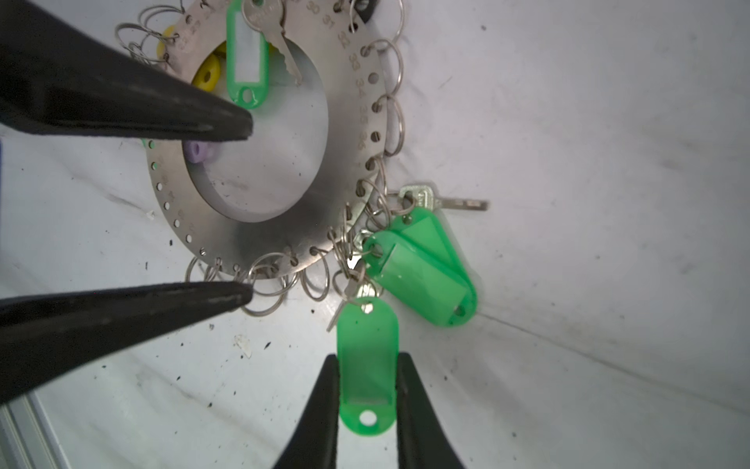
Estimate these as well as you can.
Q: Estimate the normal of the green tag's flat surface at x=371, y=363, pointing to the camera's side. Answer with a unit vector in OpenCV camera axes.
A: [-0.02, 0.01, -1.00]
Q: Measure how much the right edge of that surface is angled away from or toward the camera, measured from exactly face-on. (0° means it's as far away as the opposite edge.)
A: 2 deg toward
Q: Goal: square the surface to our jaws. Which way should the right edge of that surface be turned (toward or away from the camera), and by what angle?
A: turn it 4 deg away from the camera
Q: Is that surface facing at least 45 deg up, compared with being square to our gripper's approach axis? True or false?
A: false
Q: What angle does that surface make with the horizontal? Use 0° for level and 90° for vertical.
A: 14 deg
